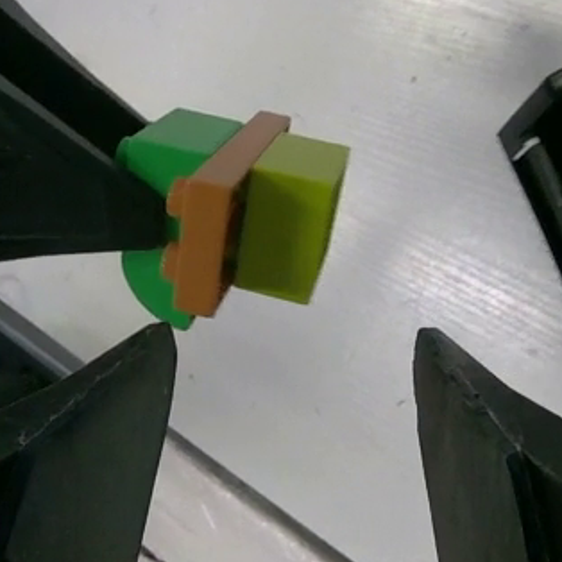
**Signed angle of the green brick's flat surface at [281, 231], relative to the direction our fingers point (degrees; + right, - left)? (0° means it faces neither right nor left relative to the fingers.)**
-5

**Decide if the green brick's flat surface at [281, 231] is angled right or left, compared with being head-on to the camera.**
Left.

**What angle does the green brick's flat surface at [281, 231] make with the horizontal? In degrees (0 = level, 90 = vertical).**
33 deg.

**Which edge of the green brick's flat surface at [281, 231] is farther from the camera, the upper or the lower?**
The lower edge.

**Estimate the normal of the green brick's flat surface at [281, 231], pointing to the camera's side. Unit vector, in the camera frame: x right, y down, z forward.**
[-0.14, 0.43, -0.89]

